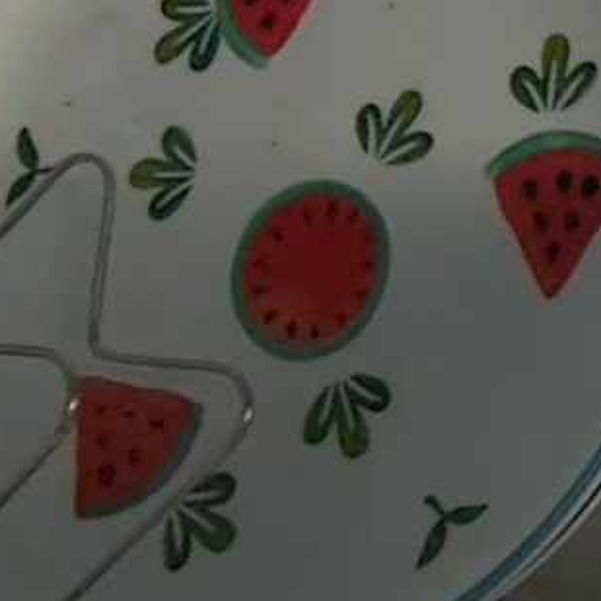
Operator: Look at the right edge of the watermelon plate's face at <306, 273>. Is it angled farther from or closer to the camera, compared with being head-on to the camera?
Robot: Closer to the camera
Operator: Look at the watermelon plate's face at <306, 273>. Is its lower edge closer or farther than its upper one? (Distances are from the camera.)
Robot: Closer
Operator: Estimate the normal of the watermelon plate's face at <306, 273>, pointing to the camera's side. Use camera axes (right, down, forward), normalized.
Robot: x=-0.60, y=-0.27, z=-0.75
